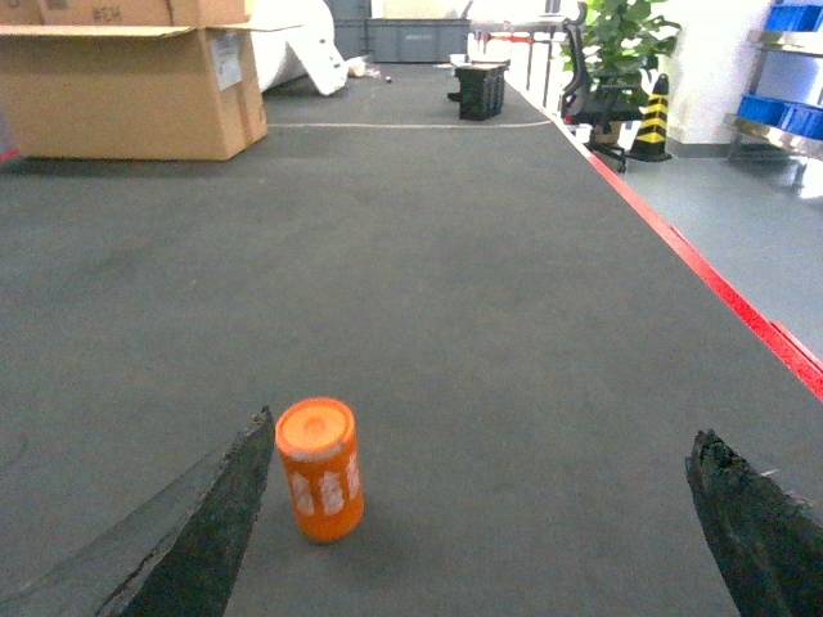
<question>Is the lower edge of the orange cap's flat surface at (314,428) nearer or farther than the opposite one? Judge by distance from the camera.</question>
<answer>nearer</answer>
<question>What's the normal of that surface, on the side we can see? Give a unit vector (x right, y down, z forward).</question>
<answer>x=0.01, y=-0.83, z=-0.55</answer>
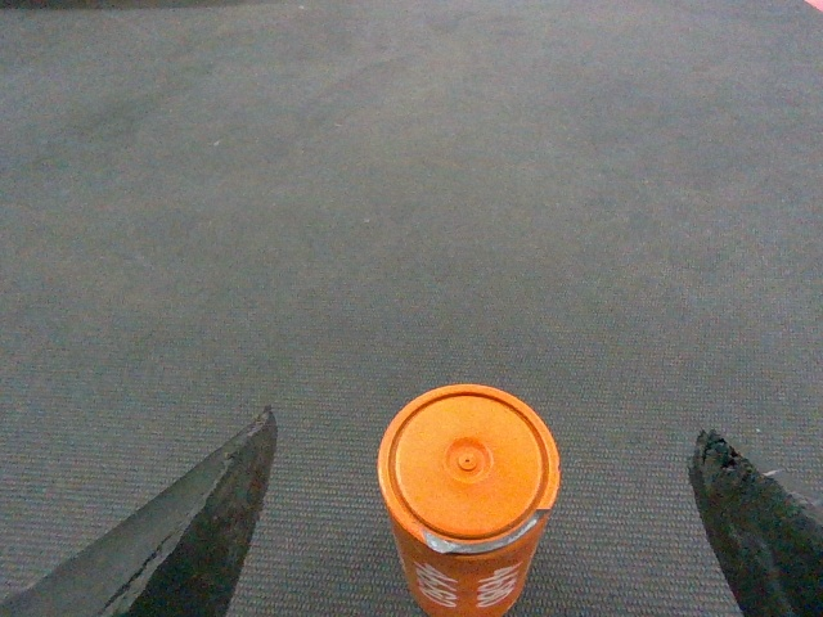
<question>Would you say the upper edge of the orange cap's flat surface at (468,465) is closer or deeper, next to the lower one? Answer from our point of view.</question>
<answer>deeper</answer>
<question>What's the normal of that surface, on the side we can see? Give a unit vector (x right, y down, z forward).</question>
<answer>x=-0.07, y=-0.71, z=-0.70</answer>
